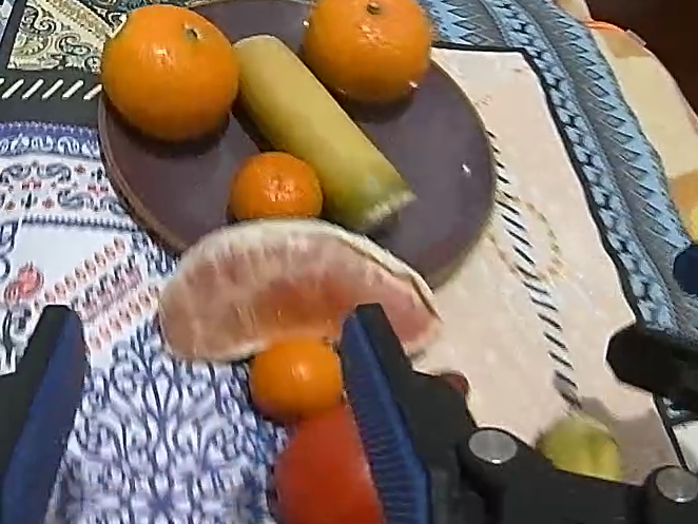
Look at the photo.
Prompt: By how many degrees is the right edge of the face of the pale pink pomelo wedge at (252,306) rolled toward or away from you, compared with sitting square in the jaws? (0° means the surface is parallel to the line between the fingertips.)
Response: away by 3°

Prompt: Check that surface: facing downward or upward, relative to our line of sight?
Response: down

